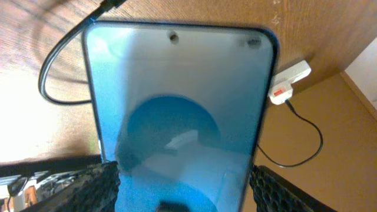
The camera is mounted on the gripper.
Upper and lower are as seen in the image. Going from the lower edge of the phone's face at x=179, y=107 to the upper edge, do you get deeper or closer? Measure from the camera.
Closer.
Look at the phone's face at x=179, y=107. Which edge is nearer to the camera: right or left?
Right.
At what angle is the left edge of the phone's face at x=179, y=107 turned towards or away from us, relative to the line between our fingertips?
Away by 5°.
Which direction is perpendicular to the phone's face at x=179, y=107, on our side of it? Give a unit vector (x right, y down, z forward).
x=-0.09, y=0.39, z=-0.91
